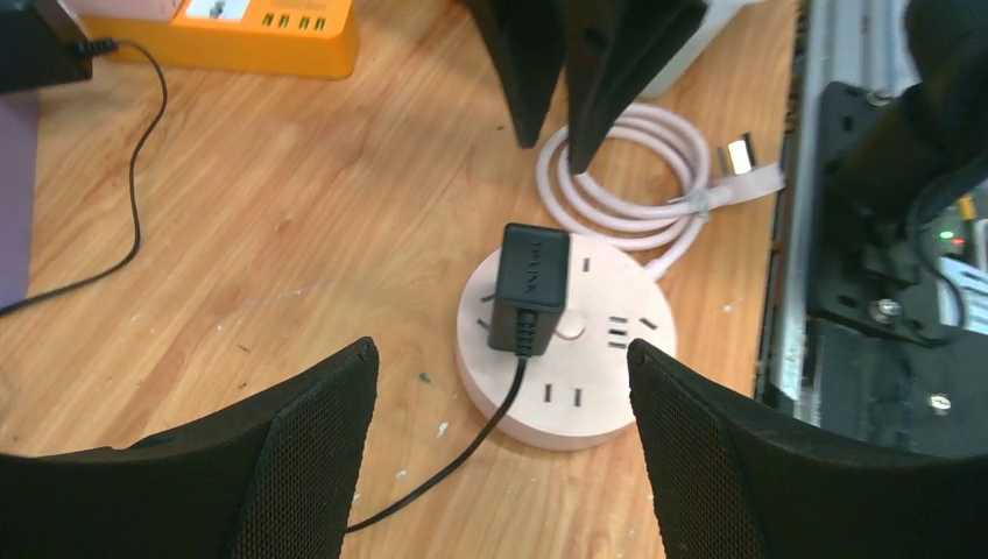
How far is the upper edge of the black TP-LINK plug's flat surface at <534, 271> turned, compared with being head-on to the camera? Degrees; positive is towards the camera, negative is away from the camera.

-29

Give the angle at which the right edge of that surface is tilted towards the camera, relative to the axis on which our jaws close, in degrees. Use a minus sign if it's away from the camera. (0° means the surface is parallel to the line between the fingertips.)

-3

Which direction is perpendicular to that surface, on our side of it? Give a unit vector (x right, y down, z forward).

[0.04, -0.46, -0.89]

